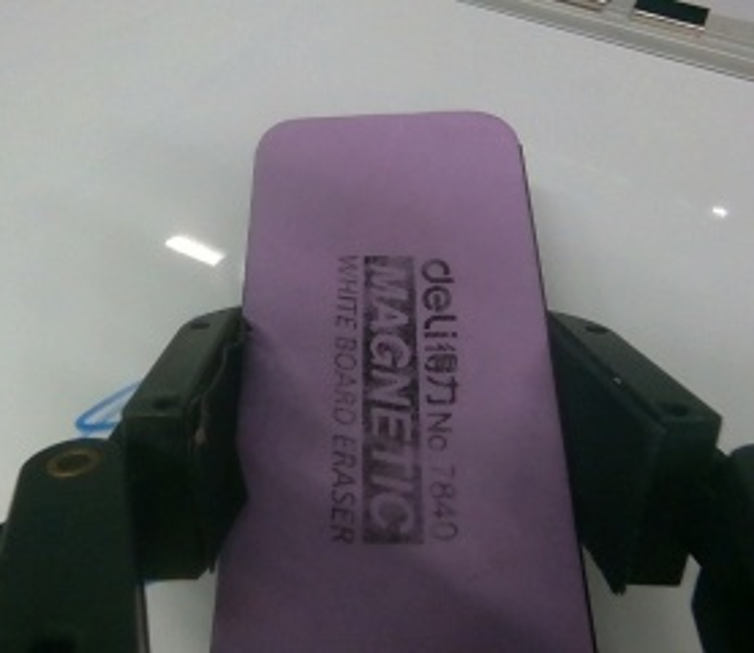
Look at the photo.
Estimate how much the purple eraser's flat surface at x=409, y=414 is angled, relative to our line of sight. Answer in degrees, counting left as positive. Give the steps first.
Normal (right, down, forward): x=0.00, y=-0.34, z=-0.94
Result: -3
